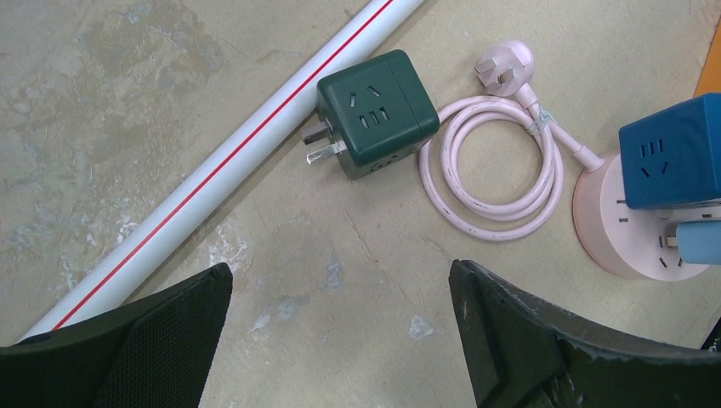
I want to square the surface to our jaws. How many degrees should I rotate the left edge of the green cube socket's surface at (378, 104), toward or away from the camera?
turn it away from the camera by 6°
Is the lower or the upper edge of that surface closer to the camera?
lower
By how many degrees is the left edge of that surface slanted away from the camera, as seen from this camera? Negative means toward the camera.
-9
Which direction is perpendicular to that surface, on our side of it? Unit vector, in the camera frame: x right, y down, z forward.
(0.11, -0.12, -0.99)
